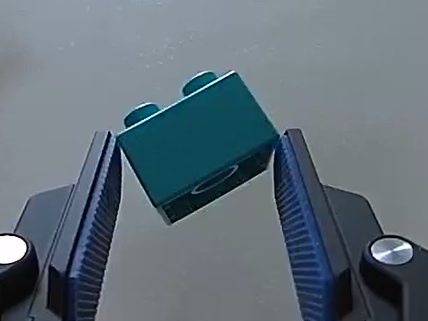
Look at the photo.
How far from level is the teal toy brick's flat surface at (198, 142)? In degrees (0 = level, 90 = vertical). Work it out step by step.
Normal (right, down, forward): (0.04, -0.20, -0.98)
Up: (-0.04, -0.36, -0.93)
Result: 11 degrees
